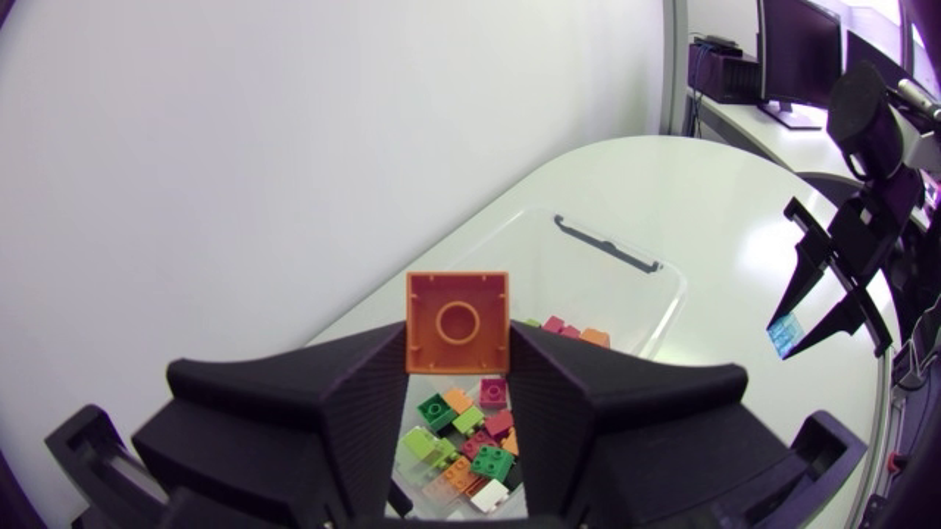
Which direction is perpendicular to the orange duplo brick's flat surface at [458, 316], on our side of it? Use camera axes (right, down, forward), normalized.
(0.01, -0.19, -0.98)
